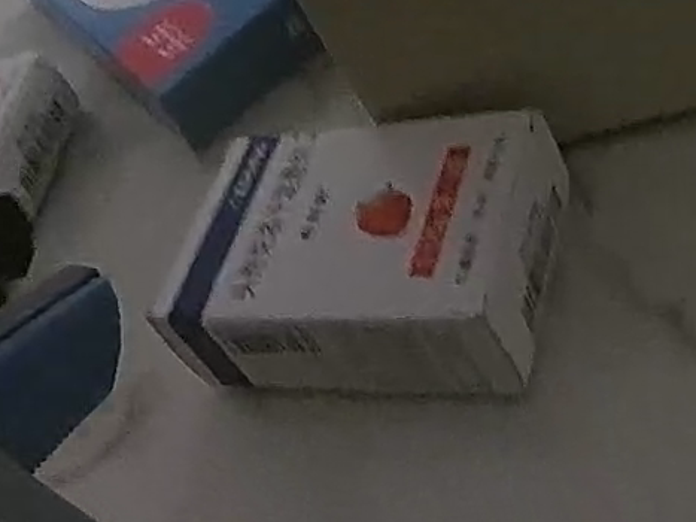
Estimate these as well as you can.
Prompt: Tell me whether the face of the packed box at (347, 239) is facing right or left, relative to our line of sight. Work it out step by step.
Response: Normal (right, down, forward): (-0.43, -0.60, -0.67)
Result: Left.

